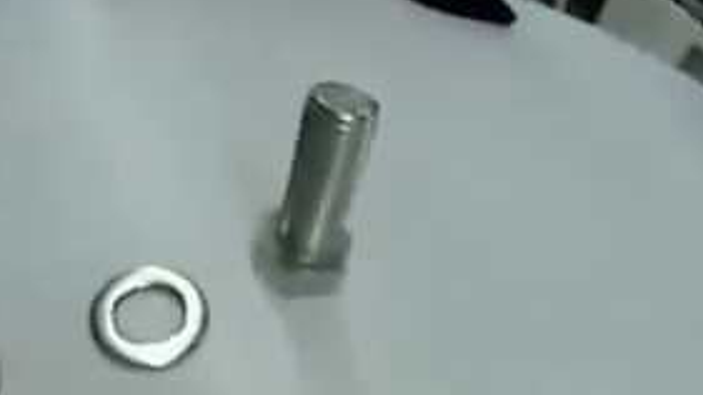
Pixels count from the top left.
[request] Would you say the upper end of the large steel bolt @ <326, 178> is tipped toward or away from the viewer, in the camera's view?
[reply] toward the viewer
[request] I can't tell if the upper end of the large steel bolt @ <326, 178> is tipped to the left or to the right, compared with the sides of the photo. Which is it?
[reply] to the right
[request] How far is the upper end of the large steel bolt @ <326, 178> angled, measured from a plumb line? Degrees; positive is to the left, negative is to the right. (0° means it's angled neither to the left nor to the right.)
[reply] 3
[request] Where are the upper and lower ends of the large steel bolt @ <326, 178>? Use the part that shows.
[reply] <343, 83> and <305, 272>
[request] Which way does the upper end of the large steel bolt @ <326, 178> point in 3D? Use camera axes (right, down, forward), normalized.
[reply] [0.21, -0.75, -0.62]
